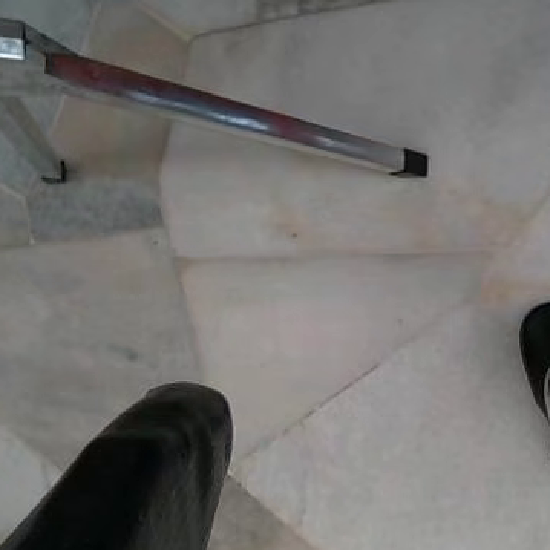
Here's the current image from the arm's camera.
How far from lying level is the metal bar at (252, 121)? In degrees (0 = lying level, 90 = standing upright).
56°.
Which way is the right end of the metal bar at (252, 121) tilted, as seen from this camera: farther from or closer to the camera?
Farther.
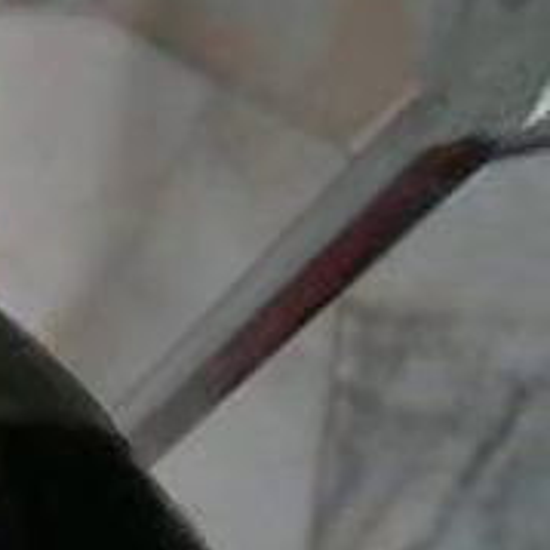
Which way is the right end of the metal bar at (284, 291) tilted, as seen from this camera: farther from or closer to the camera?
Closer.
